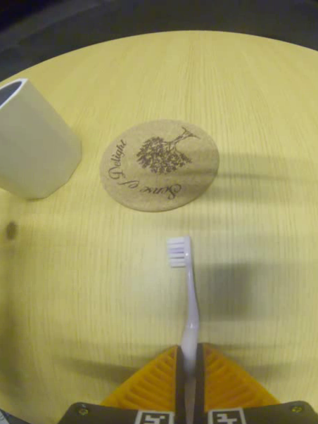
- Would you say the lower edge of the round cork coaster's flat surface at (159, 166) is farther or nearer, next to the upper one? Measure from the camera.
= nearer
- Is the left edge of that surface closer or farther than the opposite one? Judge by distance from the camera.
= farther
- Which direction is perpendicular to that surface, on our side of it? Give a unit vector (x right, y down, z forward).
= [-0.13, -0.34, -0.93]
